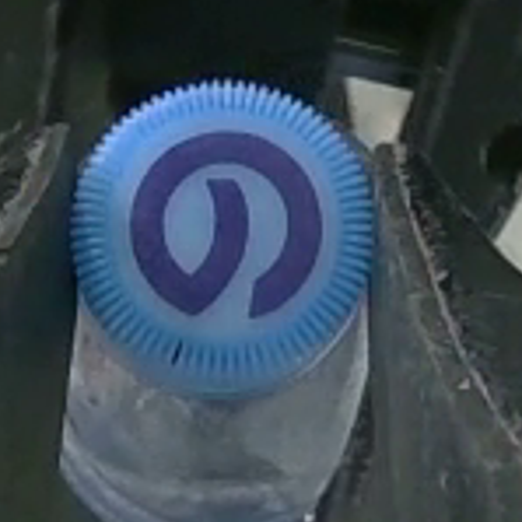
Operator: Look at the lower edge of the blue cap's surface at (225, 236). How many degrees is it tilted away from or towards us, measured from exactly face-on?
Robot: towards by 8 degrees
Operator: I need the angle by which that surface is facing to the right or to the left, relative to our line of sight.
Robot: left by 1 degree
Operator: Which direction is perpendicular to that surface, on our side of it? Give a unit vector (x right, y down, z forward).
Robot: [0.01, -0.12, -0.99]
